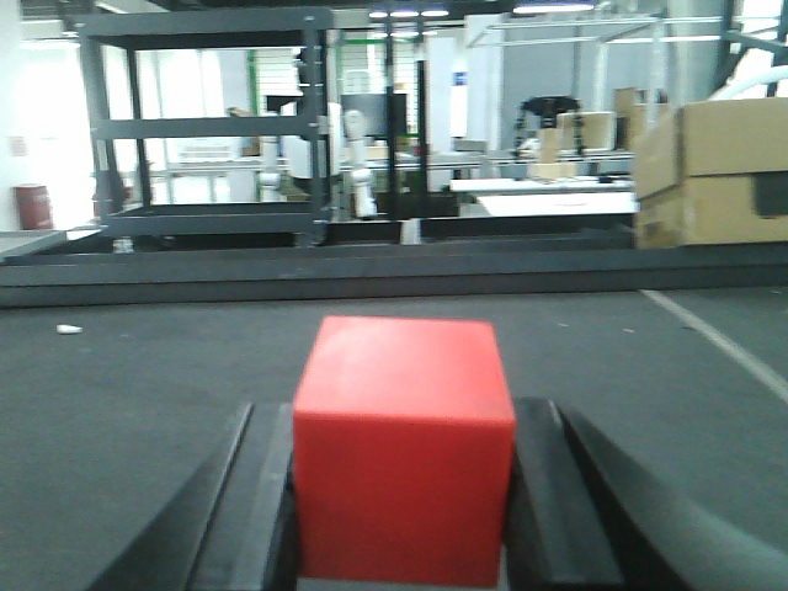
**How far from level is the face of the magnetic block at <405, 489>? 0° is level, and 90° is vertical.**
79°

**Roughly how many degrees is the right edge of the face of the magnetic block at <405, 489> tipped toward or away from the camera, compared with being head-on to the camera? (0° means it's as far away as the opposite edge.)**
1° toward

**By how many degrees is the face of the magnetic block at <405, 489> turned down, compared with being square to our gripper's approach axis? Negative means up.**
5

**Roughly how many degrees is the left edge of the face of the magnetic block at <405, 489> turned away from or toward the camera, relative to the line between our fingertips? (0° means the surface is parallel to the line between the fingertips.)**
2° away

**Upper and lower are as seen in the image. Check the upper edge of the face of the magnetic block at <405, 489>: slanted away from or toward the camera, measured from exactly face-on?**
toward

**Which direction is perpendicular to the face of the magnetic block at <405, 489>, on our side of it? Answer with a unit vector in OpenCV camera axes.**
x=-0.02, y=0.47, z=-0.88

